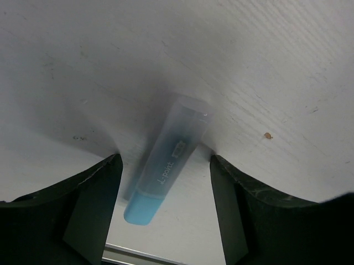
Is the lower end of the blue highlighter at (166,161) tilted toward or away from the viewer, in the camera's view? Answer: away from the viewer
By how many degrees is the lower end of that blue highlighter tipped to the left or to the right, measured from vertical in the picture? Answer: 28° to the left
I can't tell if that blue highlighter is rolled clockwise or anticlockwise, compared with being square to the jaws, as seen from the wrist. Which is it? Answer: clockwise
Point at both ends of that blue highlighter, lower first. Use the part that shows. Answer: (132,224) and (198,101)
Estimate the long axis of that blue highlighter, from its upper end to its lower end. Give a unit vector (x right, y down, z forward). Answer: [-0.39, 0.76, 0.52]
